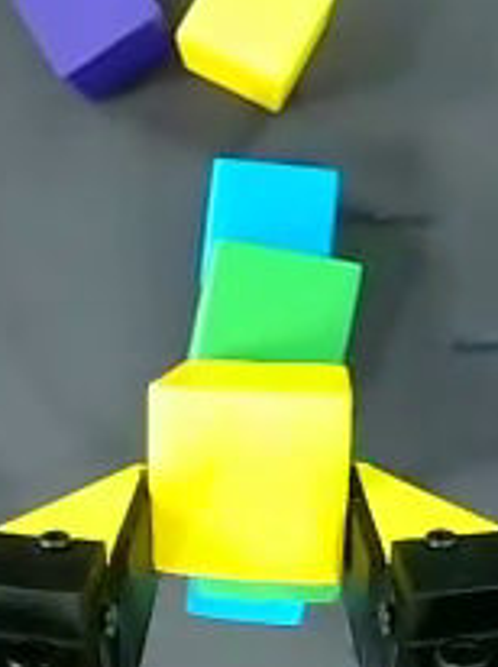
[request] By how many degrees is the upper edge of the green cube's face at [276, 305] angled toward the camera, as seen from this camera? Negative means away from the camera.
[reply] 6
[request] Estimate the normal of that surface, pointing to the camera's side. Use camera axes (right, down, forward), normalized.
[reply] [-0.02, 0.15, -0.99]
